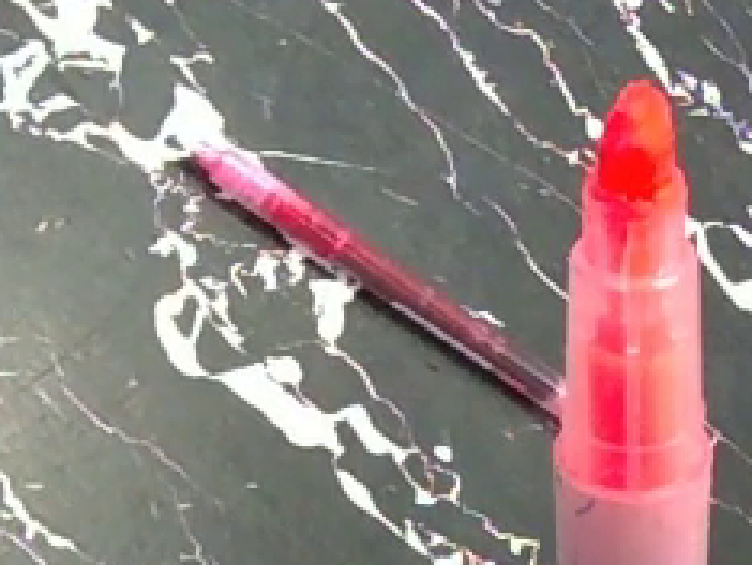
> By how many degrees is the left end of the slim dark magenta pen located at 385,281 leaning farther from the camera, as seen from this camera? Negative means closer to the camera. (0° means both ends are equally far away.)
-9
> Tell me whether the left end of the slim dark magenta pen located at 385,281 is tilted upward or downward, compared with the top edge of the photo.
upward
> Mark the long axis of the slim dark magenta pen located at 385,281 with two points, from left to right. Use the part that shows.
191,147 and 565,405
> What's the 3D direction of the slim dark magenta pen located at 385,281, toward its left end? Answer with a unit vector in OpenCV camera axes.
(-0.82, -0.55, -0.15)
